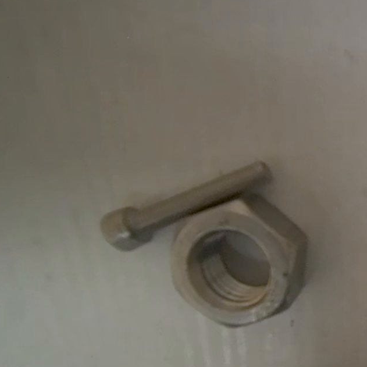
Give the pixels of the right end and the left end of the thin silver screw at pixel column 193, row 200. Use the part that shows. column 268, row 168 and column 104, row 238
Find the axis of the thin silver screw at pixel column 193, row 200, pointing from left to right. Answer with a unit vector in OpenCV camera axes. [0.78, -0.40, -0.48]
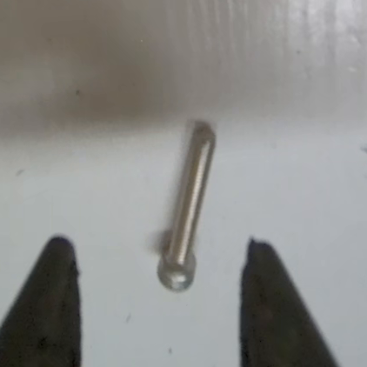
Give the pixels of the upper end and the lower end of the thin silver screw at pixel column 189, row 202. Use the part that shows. column 205, row 122 and column 171, row 290
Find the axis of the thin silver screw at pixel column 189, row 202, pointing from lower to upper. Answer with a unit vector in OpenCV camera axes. [0.20, -0.83, -0.52]
